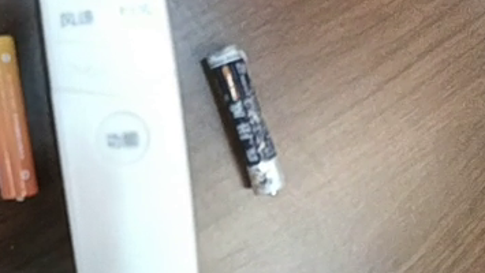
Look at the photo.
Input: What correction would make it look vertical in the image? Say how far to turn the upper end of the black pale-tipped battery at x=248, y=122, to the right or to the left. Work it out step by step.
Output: Ends: upper x=220, y=50; lower x=273, y=195
Result: Turn it right by 20 degrees
